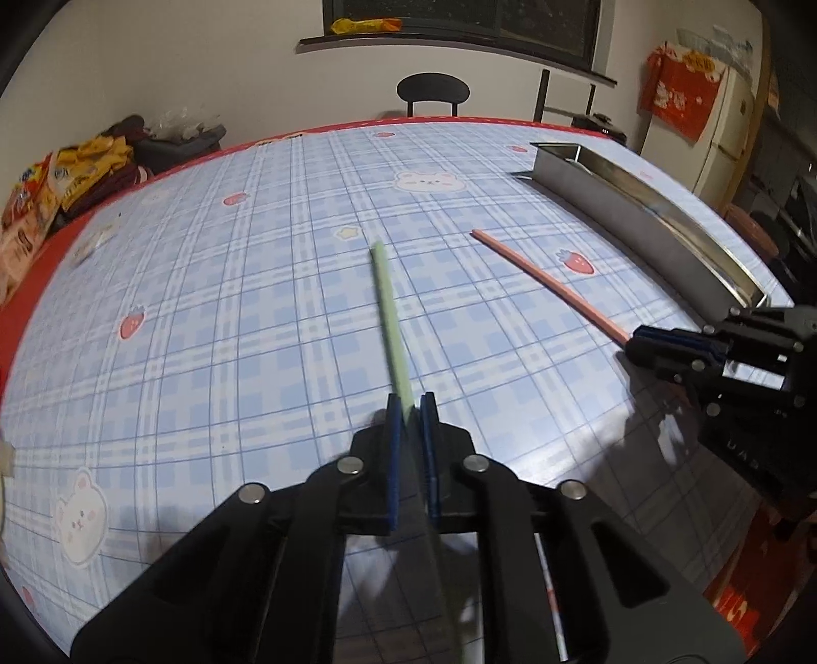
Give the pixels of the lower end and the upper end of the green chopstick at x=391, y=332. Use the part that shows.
x=408, y=421 and x=375, y=242
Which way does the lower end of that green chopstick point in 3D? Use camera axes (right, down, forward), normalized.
[0.18, 0.78, -0.60]
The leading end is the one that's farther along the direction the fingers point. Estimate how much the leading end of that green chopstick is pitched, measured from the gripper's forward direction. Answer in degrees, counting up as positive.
36
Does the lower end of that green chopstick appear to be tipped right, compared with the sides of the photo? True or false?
true
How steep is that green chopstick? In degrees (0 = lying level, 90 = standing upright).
0 degrees
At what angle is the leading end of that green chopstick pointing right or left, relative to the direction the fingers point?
12 degrees left
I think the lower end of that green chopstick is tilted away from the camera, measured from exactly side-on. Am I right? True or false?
false
